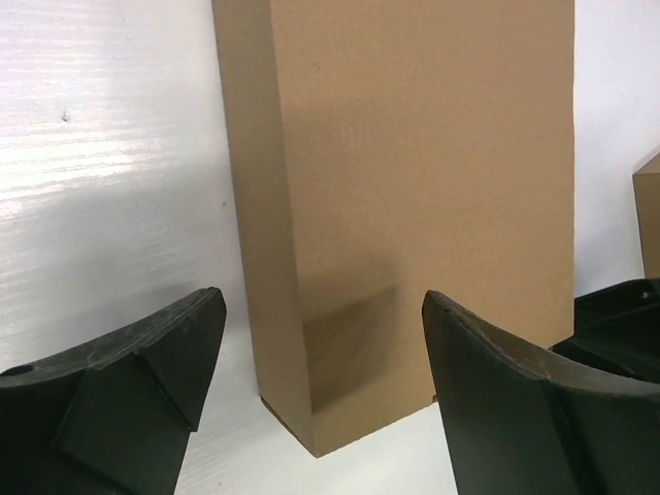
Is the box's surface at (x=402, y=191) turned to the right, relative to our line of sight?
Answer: yes
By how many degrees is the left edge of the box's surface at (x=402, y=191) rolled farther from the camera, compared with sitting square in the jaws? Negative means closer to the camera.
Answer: -32
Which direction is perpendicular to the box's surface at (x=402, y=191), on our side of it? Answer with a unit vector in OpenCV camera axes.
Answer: x=0.51, y=0.09, z=-0.86
